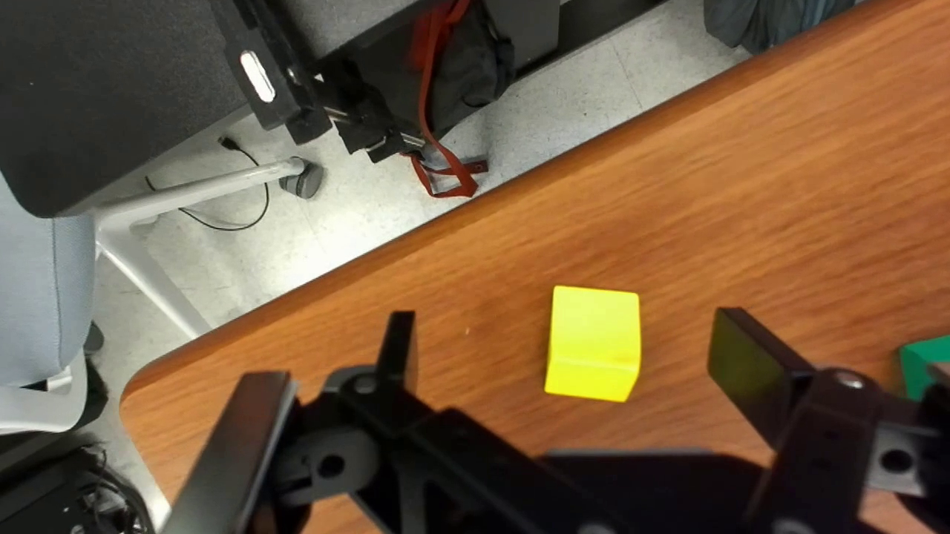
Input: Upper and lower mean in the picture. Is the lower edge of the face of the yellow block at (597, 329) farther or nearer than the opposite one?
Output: nearer
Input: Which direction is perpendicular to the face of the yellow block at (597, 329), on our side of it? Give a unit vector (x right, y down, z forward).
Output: x=-0.11, y=-0.50, z=-0.86
